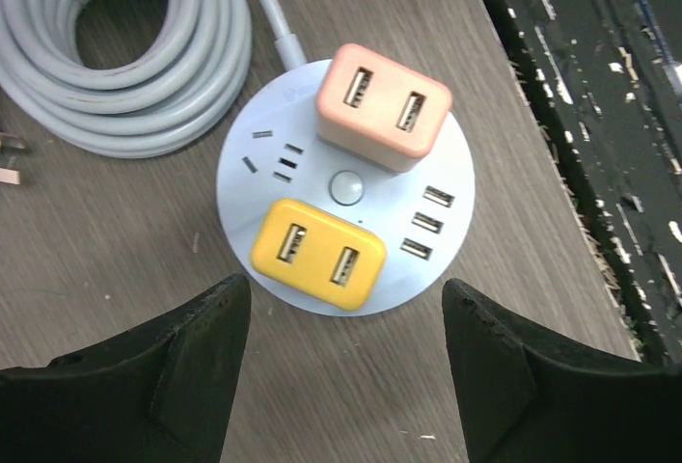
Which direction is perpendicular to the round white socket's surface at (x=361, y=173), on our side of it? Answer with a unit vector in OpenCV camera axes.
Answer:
x=0.02, y=0.04, z=-1.00
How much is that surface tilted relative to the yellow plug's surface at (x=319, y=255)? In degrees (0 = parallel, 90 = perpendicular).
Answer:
1°
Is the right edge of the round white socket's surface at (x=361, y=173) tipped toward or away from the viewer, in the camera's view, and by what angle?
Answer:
away by 4°
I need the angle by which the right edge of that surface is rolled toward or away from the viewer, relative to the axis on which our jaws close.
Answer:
away by 3°
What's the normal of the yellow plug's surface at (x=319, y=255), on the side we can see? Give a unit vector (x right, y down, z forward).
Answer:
x=0.01, y=0.02, z=-1.00
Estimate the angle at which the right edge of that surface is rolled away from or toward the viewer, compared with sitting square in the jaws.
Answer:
away by 2°
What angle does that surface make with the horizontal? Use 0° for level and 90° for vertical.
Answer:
1°
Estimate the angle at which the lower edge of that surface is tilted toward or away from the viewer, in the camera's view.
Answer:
away by 4°
